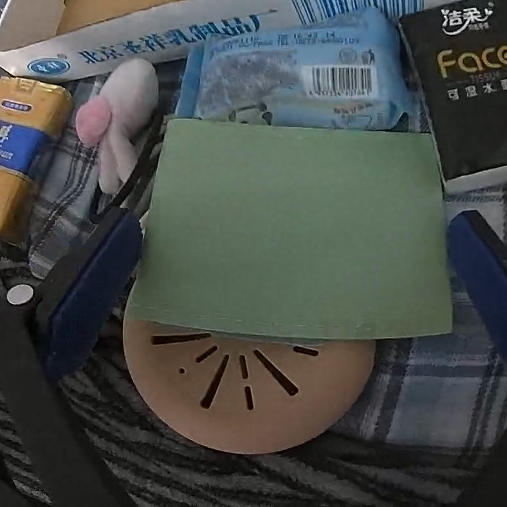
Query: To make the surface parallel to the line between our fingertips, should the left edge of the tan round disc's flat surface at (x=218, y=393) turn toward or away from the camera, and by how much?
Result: turn it 10° toward the camera
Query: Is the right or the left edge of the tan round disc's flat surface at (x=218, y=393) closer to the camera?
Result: the right edge
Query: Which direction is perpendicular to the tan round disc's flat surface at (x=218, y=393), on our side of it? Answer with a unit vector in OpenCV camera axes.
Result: (-0.26, -0.31, -0.92)
